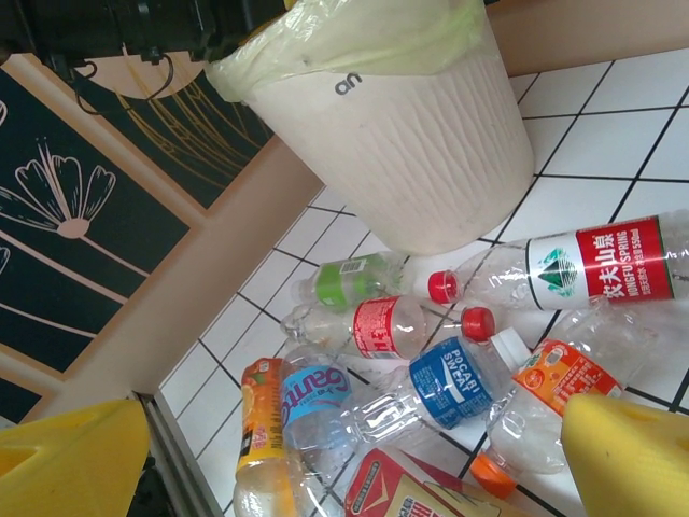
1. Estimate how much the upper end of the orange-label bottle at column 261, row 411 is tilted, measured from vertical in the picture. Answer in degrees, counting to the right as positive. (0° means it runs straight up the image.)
0
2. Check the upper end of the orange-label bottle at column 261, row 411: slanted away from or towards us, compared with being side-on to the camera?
Away from us
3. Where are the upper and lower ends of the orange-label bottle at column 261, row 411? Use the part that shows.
column 261, row 359 and column 261, row 468
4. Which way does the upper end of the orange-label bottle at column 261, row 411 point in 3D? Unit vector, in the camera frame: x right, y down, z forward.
[-0.15, -0.59, 0.79]
